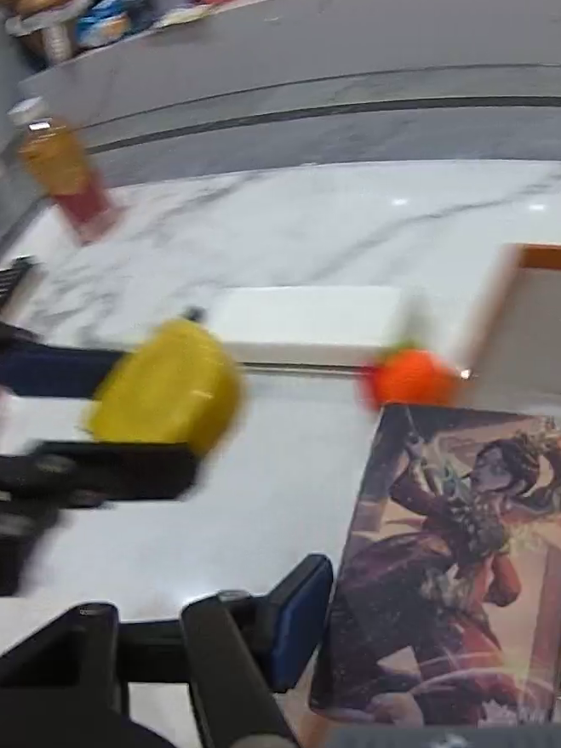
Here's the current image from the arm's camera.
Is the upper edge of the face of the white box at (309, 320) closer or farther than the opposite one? Farther
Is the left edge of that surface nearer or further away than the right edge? Further away
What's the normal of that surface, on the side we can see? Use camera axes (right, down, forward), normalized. [-0.38, -0.63, -0.68]
